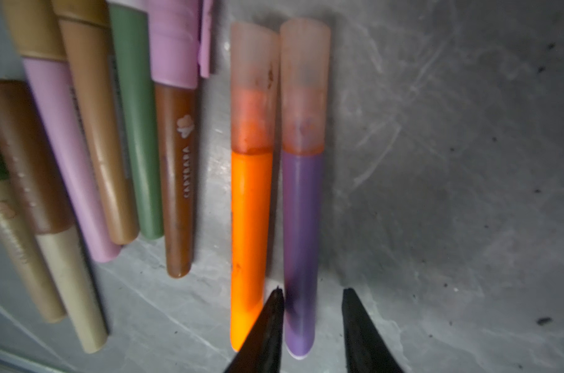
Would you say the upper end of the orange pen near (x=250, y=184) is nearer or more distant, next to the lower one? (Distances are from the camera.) nearer
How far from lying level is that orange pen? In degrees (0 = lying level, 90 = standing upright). 2°
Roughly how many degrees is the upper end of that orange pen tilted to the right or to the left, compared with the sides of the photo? 2° to the right
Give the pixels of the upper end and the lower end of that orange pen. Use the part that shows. (x=256, y=25) and (x=246, y=349)
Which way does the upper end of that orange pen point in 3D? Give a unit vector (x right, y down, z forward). x=0.08, y=-0.93, z=-0.35
